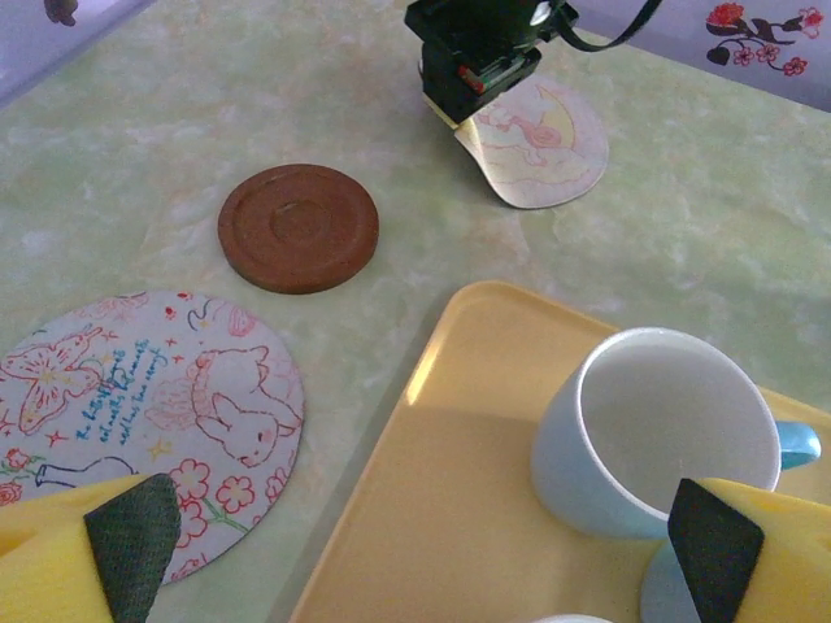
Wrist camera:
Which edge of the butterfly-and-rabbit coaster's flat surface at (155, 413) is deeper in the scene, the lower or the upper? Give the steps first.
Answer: Normal (right, down, forward): (0.08, -0.50, -0.86)
Result: upper
